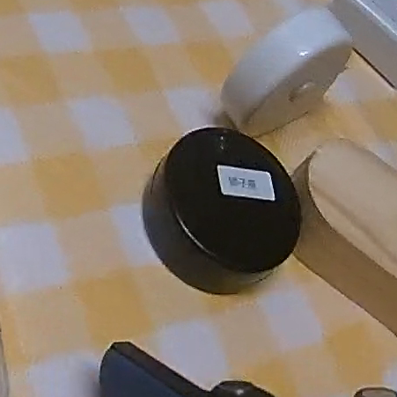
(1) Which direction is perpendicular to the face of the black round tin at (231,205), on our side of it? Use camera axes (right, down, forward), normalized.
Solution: (0.42, -0.45, -0.79)
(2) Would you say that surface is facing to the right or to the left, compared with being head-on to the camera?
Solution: to the right
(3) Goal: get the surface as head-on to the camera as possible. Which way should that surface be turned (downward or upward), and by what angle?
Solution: turn it downward by 30 deg
